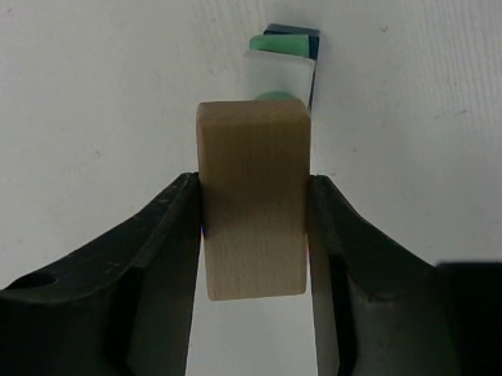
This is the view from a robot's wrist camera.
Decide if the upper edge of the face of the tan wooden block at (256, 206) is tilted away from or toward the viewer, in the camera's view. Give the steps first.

Normal (right, down, forward): [0.04, 0.50, -0.86]
Result: Toward

